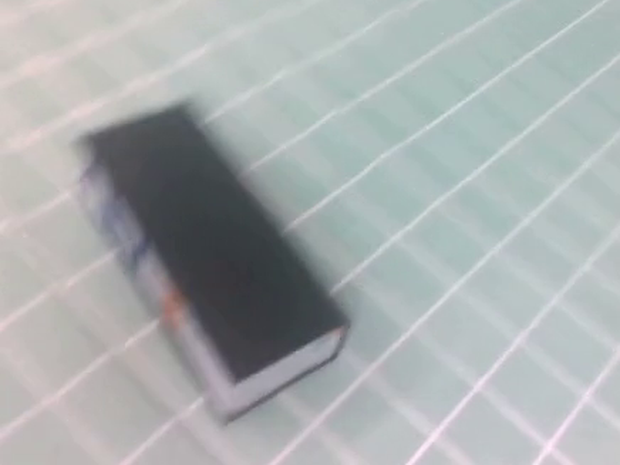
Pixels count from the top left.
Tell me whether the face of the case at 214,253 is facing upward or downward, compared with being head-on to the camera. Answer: up
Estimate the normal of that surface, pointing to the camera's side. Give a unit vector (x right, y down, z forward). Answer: (0.12, -0.58, -0.80)
